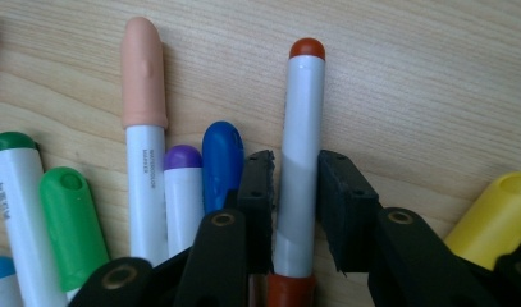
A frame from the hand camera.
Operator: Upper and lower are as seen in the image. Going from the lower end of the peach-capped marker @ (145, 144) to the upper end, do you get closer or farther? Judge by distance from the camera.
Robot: Farther.
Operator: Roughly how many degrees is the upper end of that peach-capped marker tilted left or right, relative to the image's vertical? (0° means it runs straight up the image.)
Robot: 1° left.
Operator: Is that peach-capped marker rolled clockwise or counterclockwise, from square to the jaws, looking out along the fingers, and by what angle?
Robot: 5° counterclockwise.
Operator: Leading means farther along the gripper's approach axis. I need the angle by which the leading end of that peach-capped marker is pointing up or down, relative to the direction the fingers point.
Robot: 66° up.
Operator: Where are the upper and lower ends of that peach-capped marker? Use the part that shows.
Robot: (142, 17) and (148, 266)
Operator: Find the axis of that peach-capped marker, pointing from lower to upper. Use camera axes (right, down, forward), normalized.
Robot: [-0.07, -0.99, 0.12]
